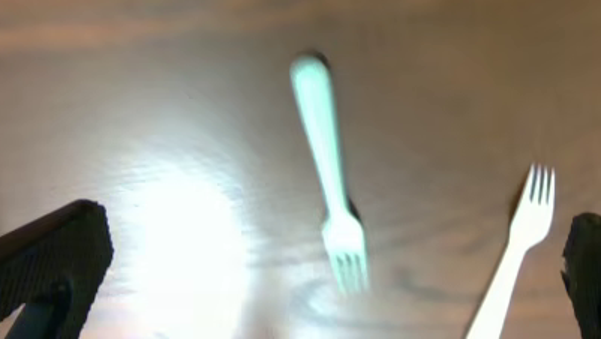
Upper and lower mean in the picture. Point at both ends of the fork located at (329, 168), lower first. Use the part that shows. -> (355, 292) and (306, 55)
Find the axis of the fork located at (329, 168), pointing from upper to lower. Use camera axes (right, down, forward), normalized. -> x=0.21, y=0.89, z=0.40
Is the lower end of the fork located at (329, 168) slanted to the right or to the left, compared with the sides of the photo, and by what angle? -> 12 degrees right
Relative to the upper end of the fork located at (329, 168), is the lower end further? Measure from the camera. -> yes
